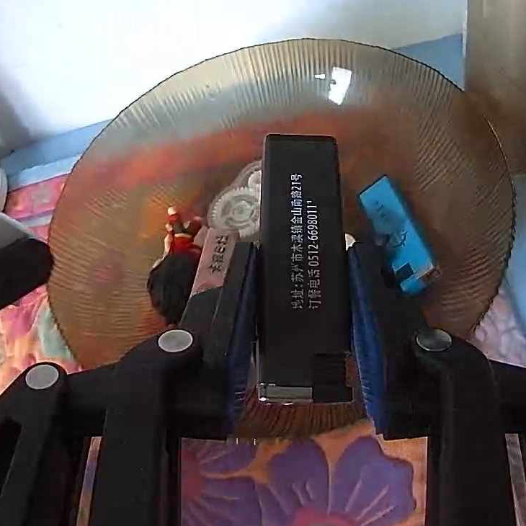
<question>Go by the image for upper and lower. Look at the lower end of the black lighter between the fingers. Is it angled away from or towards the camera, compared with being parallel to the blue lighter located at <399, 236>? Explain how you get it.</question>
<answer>Ends: lower <307, 406>; upper <299, 133>
Axis, upper to lower (right, down, forward): [-0.02, 0.91, -0.41]
Other ends: lower <426, 290>; upper <371, 183>
Other axis, upper to lower: [0.14, 0.74, -0.66]
Result: away</answer>
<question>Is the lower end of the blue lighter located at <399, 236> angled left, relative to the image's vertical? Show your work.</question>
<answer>Ends: lower <426, 290>; upper <371, 183>
Result: no</answer>
